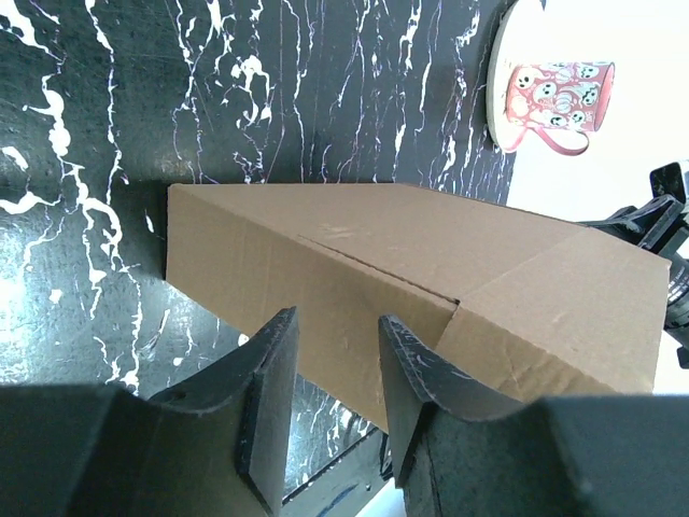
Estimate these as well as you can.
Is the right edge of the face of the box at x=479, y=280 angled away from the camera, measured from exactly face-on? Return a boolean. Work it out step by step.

Normal (right, down, forward): x=0.16, y=-0.93, z=-0.34
Result: true

